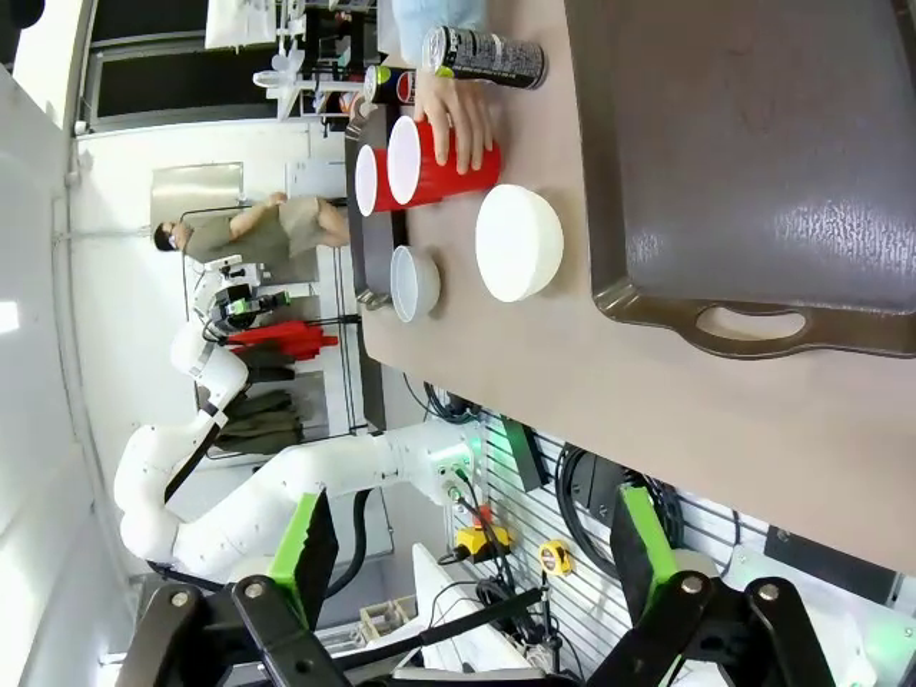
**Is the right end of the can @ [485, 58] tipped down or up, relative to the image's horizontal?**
down

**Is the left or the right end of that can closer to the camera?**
the left end

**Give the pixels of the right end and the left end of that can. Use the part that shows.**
[546, 71] and [423, 47]

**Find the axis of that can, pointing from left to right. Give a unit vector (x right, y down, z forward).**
x=0.89, y=-0.08, z=0.45

